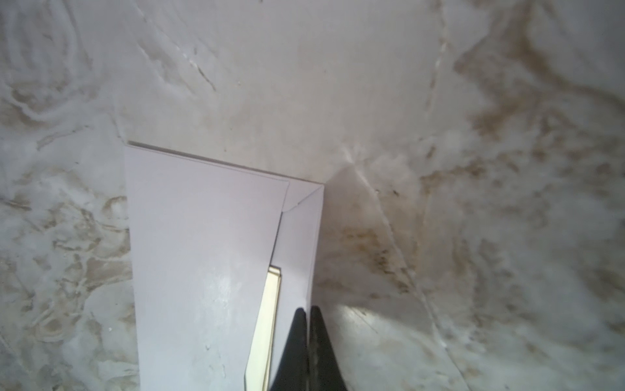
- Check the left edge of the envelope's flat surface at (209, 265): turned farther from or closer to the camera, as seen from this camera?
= farther from the camera
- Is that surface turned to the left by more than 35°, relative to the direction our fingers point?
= nope
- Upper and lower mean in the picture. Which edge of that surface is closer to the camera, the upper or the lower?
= the upper edge
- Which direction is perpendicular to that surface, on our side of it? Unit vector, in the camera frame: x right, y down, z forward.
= (-0.26, 0.21, -0.94)
